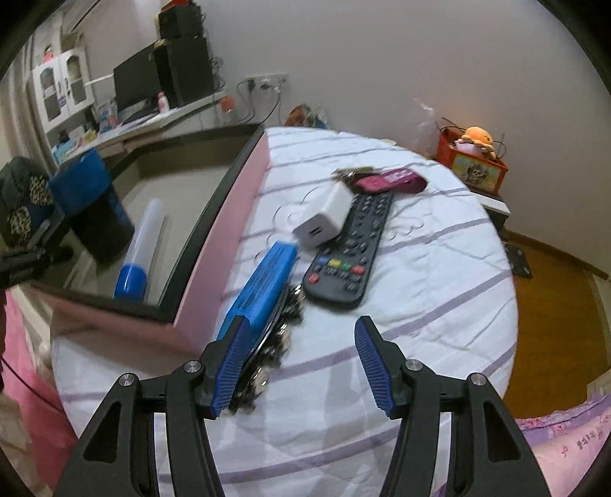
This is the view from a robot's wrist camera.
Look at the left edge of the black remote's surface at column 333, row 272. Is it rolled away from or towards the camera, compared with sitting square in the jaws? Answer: away
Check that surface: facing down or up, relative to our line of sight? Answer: up
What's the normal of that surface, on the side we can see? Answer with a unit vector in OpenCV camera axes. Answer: [-0.14, -0.67, -0.73]
